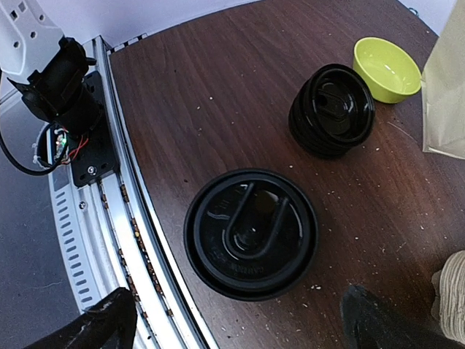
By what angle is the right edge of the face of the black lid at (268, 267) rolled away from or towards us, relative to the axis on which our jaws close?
4° towards
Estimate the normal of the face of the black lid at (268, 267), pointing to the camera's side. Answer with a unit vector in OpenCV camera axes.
(-0.09, -0.34, -0.94)
